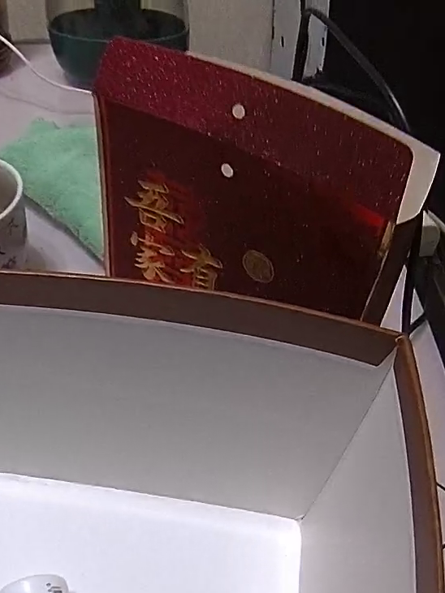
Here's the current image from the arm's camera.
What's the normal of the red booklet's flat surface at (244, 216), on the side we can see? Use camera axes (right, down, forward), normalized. (-0.54, 0.47, -0.70)
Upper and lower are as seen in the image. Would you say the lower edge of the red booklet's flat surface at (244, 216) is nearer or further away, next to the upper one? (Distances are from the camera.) Further away.
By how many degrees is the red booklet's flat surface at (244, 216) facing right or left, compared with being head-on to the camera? 32° left.
